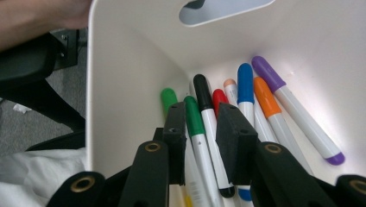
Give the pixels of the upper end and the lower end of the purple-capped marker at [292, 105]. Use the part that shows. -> [254, 57] and [340, 163]
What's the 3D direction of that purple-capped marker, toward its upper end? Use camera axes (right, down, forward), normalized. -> [-0.51, -0.82, 0.26]
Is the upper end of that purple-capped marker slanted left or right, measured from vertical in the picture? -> left
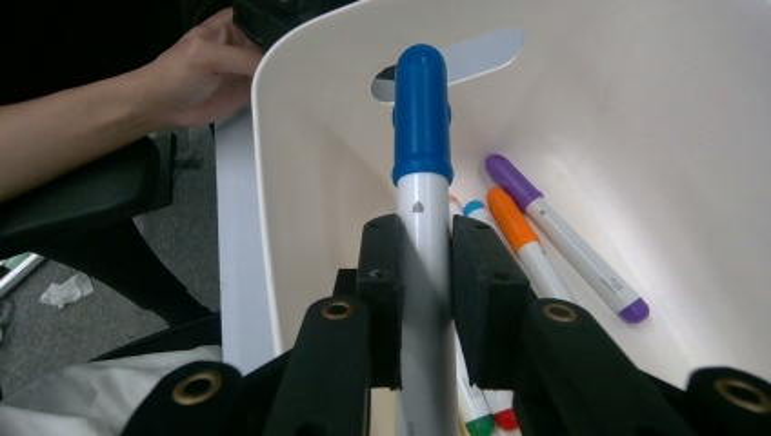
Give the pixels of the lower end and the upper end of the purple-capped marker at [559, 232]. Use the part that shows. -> [641, 319] and [488, 156]
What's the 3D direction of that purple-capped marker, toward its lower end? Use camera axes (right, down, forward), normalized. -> [0.55, 0.75, -0.37]
